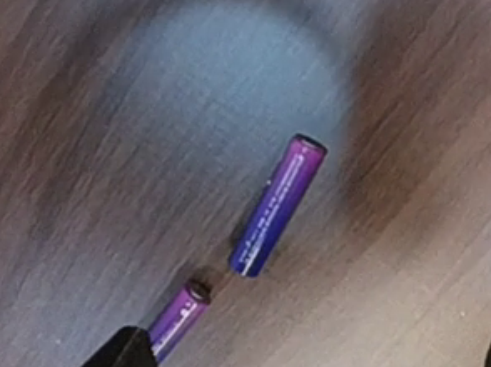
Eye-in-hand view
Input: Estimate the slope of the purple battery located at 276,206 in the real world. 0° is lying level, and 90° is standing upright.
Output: 3°
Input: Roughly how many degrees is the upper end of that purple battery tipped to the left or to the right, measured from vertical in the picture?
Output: 29° to the right
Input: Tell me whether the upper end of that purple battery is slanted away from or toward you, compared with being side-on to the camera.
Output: toward me
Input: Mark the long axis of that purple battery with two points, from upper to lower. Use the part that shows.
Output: 312,139 and 239,273
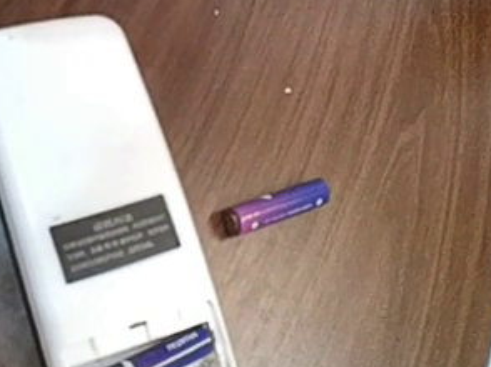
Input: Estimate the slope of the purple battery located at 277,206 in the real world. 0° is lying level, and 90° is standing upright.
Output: 1°
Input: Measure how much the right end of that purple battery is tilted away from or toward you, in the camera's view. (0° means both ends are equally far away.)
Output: 39° away from me
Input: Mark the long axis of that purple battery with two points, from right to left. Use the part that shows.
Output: 329,189 and 225,223
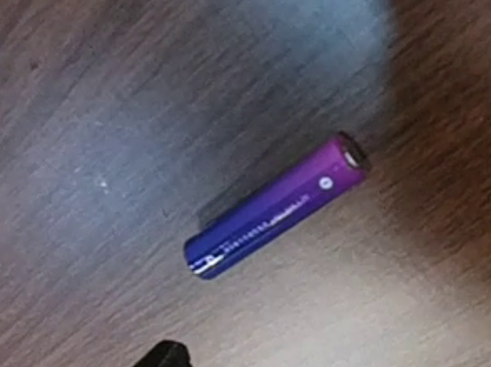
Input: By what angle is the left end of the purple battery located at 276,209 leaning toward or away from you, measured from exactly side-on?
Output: 29° away from me
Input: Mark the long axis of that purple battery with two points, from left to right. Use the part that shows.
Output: 189,266 and 362,152
